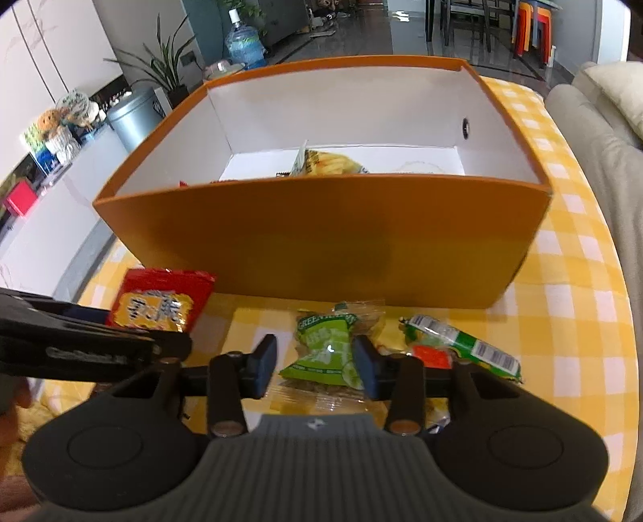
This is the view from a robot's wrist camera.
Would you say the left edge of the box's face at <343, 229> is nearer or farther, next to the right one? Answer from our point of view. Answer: Farther
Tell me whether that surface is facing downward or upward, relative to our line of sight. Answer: Downward
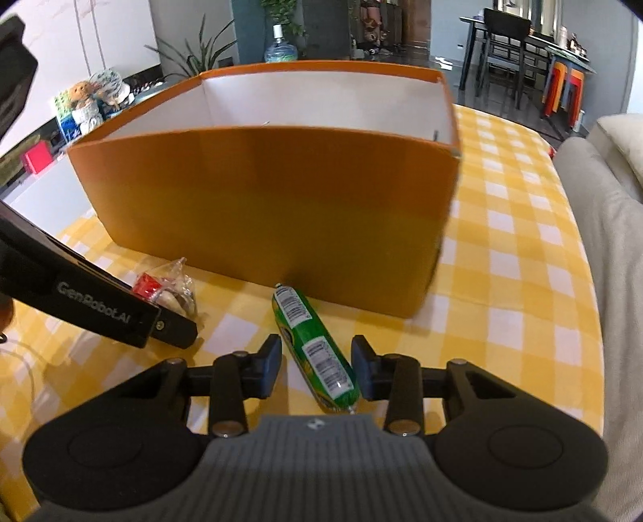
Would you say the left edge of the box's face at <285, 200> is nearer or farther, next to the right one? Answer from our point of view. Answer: Farther
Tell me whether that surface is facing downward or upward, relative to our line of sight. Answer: Downward
